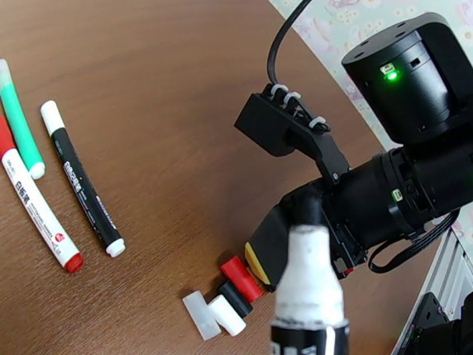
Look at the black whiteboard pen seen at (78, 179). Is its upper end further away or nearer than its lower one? further away
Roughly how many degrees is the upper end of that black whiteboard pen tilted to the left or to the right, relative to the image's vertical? 26 degrees left
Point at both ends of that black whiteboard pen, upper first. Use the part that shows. (46, 102) and (119, 254)
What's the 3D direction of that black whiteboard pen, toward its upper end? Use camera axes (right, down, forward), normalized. (-0.55, -0.82, 0.16)
